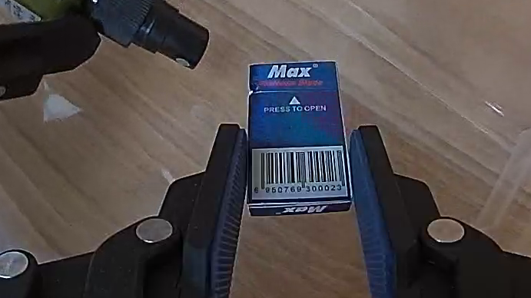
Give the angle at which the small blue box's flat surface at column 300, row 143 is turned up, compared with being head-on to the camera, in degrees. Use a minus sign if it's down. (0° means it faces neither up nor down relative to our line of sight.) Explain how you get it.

Normal (right, down, forward): [-0.03, -0.46, -0.89]
Result: 28

